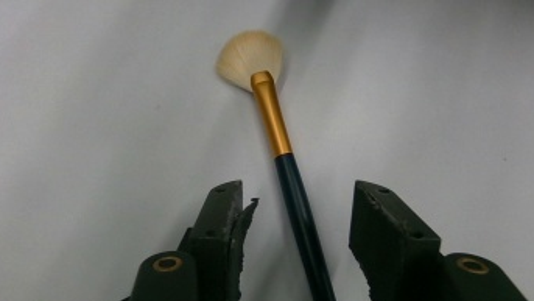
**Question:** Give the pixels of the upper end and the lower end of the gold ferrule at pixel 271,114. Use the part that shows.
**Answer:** 259,72 and 283,154

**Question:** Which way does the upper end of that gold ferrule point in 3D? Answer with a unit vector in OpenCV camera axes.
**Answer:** x=-0.25, y=-0.90, z=0.36

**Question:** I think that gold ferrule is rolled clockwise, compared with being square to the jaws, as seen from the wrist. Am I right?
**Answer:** No.

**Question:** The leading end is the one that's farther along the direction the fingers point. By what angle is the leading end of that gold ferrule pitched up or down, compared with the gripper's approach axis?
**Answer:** Up by 57°.

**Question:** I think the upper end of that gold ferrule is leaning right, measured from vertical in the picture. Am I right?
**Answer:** No.

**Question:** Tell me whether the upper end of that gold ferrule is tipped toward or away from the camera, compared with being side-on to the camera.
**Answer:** Away.

